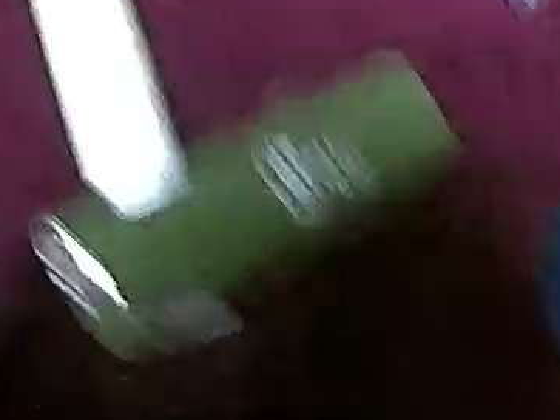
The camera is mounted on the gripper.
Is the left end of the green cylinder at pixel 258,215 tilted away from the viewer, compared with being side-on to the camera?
no
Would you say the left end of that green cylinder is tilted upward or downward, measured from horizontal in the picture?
downward
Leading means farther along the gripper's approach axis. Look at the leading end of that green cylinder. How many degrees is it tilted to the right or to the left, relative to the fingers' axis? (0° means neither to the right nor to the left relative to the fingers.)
53 degrees to the right
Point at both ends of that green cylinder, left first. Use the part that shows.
84,331 and 429,93
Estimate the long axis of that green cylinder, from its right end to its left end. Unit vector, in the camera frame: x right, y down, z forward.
x=-0.75, y=0.53, z=-0.41
